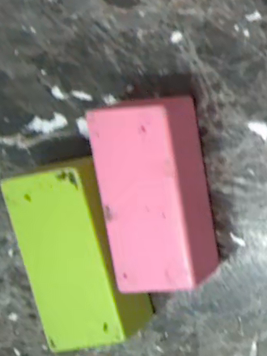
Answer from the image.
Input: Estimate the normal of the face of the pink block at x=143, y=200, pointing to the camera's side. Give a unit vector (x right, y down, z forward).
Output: x=-0.61, y=0.30, z=-0.73
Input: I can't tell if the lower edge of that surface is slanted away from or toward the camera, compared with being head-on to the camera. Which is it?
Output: Away from the camera.
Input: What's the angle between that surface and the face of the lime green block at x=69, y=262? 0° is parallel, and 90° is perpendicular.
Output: 1°.
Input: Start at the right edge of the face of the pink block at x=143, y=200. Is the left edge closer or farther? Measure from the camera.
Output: Farther.
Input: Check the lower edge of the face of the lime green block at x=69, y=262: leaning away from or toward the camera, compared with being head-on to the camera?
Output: Away from the camera.
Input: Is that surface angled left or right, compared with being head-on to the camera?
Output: Left.
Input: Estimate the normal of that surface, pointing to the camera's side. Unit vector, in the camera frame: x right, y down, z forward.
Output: x=-0.63, y=0.28, z=-0.72
